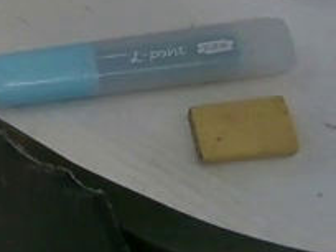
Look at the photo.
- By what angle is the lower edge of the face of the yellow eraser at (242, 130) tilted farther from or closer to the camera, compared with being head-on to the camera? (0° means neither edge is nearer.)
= closer by 14°
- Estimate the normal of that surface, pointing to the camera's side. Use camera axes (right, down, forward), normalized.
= (0.06, -0.25, -0.97)
